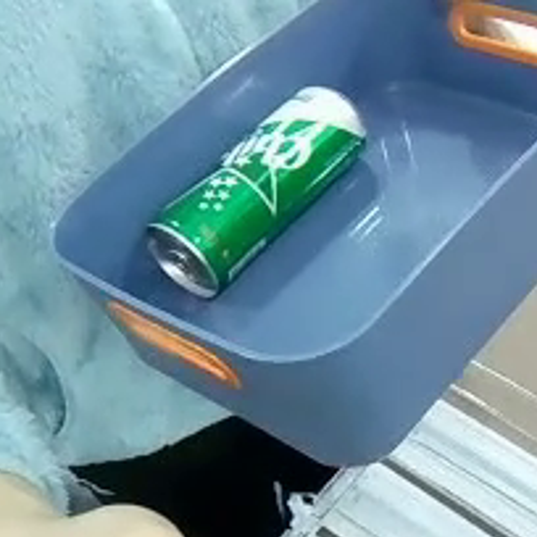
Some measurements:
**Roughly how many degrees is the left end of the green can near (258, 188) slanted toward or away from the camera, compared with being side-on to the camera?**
25 degrees toward the camera

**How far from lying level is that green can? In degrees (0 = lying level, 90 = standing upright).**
2 degrees

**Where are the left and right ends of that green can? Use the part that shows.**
(170, 277) and (349, 102)

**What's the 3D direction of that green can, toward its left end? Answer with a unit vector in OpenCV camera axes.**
x=-0.63, y=0.68, z=-0.37

